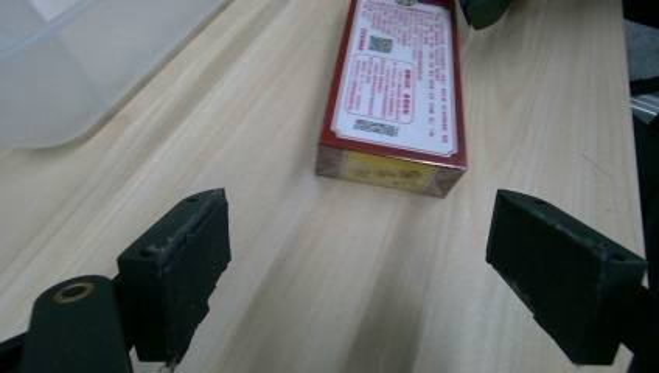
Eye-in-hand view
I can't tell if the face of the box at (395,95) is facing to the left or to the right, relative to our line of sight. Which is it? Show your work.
Normal (right, down, forward): (0.08, -0.51, -0.86)
Result: Right

